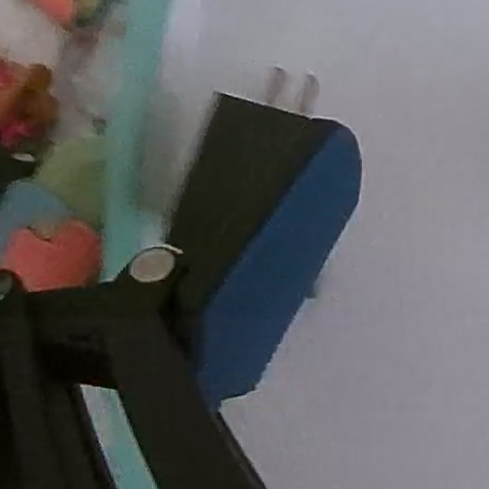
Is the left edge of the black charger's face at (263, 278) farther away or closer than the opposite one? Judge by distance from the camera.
closer

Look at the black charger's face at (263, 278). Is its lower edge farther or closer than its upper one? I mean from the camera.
farther

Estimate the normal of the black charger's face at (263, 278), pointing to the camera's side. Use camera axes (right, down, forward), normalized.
[0.78, 0.13, -0.61]

